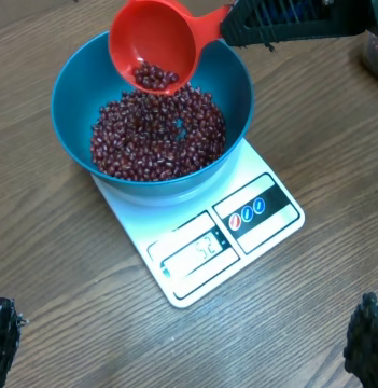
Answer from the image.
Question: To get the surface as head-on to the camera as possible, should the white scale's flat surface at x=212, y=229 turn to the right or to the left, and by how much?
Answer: turn it 7° to the left

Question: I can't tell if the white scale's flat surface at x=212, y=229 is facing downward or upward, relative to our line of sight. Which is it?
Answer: upward

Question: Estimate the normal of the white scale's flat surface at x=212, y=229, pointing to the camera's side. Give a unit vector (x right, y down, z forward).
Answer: x=0.05, y=-0.32, z=-0.95

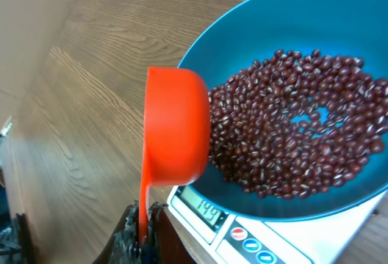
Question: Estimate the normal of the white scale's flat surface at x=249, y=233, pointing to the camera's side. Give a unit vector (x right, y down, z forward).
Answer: x=-0.58, y=-0.20, z=-0.79

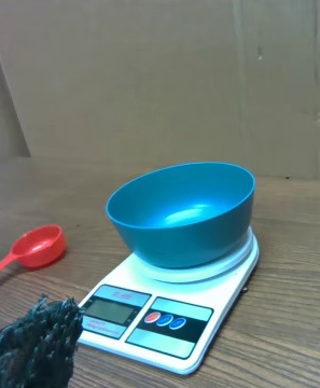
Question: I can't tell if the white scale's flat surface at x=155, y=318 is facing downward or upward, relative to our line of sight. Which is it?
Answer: upward

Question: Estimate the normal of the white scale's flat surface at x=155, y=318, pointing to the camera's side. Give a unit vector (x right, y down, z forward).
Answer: x=-0.26, y=-0.84, z=-0.47

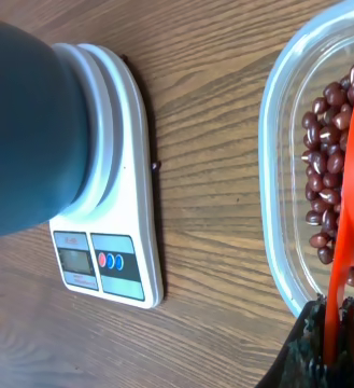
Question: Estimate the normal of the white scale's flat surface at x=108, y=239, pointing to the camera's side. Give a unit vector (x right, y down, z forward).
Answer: x=-0.81, y=0.17, z=-0.56

